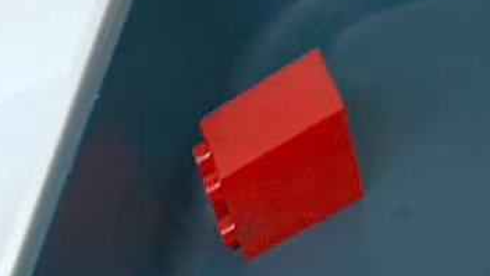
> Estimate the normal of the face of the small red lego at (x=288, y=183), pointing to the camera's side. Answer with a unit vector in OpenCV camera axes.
x=0.24, y=0.47, z=-0.85
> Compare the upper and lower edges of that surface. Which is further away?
The lower edge.
